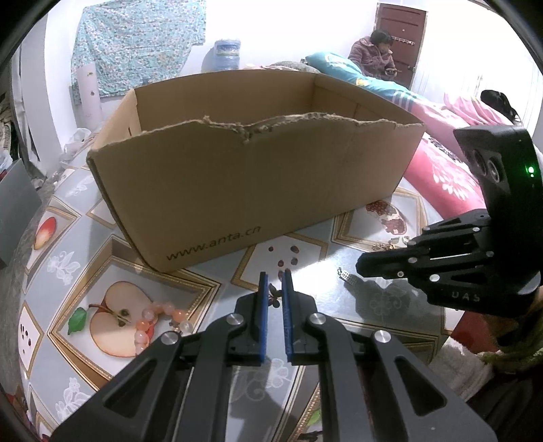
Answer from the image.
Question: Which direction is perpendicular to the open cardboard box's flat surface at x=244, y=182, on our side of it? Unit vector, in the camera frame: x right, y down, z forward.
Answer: (0.43, 0.71, -0.56)

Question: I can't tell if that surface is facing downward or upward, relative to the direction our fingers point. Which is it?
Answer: Down

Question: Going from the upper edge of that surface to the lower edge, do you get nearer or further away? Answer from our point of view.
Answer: Further away

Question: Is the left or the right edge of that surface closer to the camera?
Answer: Left

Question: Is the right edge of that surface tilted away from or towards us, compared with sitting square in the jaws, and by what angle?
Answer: Away by 26 degrees

